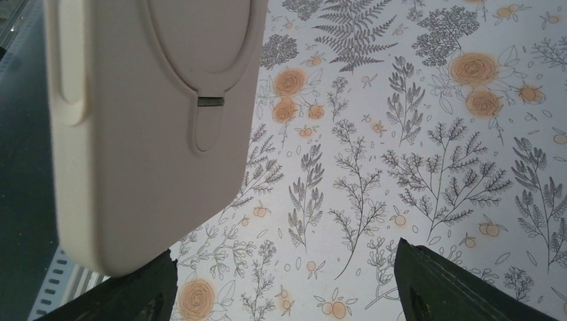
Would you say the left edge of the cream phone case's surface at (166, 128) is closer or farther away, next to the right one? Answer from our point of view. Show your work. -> Normal (right, down, forward): x=0.92, y=0.24, z=-0.30
Result: Closer.
